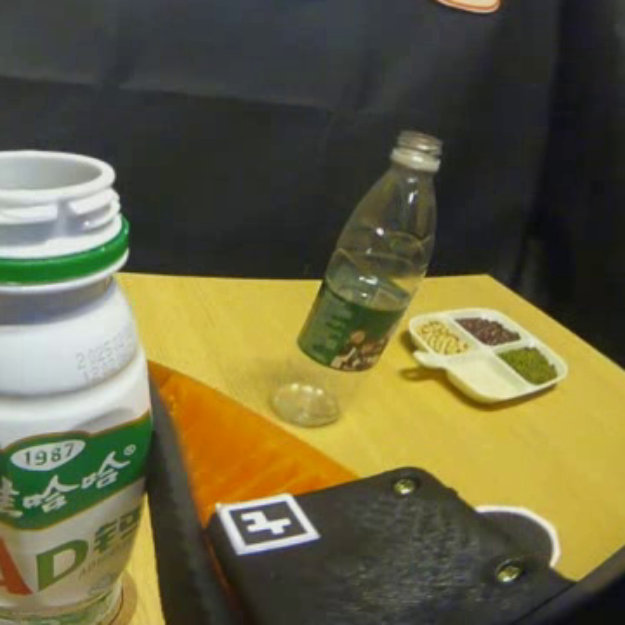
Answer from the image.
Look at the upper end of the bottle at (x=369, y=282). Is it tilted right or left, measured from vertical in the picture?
Right

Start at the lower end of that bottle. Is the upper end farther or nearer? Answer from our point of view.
Nearer

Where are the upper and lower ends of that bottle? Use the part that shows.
(x=426, y=134) and (x=290, y=422)

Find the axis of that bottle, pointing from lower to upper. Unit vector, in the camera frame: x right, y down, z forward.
[0.35, -0.86, -0.38]

